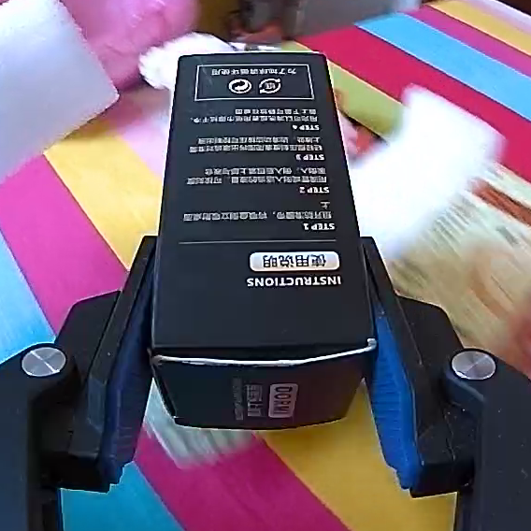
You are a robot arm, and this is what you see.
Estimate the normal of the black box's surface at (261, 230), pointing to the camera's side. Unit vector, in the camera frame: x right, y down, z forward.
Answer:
(0.03, -0.53, -0.84)
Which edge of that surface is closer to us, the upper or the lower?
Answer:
Lower.
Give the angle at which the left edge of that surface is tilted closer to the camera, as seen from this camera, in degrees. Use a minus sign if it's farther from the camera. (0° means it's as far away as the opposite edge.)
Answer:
2
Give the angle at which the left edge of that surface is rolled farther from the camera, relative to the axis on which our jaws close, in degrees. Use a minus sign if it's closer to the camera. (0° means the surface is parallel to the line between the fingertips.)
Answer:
-1
